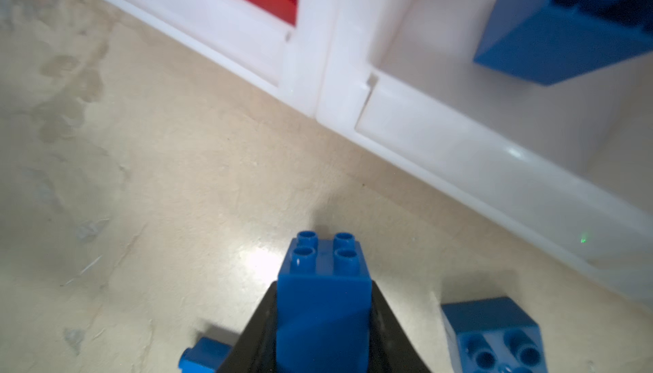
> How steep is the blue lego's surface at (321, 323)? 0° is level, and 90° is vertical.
8 deg.
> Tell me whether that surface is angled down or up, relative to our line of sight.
Down.
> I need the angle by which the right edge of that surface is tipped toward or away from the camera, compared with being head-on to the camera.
Toward the camera by 2 deg.
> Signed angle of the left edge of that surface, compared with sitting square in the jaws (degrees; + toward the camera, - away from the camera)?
-2
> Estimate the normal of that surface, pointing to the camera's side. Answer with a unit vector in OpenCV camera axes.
[-0.01, 0.08, -1.00]
